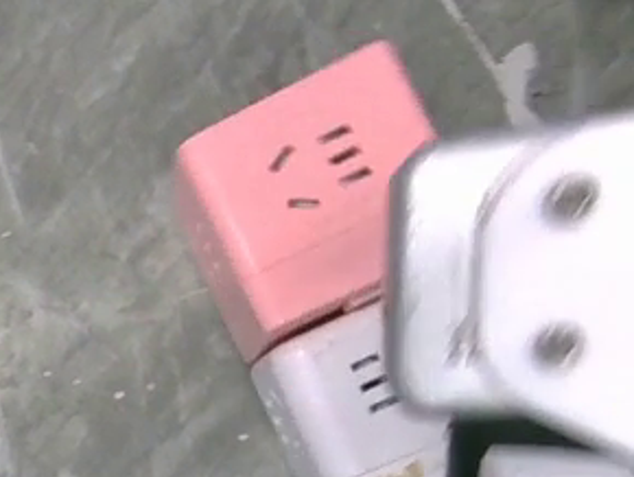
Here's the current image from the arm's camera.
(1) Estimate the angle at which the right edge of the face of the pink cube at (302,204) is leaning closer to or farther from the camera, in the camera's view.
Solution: farther by 6°
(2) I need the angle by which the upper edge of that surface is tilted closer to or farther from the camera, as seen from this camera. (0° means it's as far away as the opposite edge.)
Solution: farther by 11°
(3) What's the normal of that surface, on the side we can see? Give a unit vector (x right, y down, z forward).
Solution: x=0.12, y=-0.15, z=-0.98
